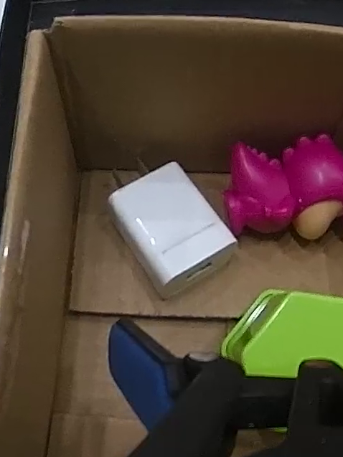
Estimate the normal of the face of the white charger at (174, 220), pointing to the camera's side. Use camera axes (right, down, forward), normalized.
(0.02, -0.44, -0.90)
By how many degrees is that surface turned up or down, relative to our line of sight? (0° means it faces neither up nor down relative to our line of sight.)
27 deg up
